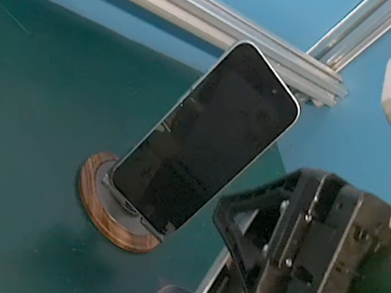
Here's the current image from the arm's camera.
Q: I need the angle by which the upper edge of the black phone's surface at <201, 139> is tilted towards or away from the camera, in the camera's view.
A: towards by 19°
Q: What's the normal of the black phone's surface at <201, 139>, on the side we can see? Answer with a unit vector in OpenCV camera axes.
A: (0.06, 0.34, -0.94)
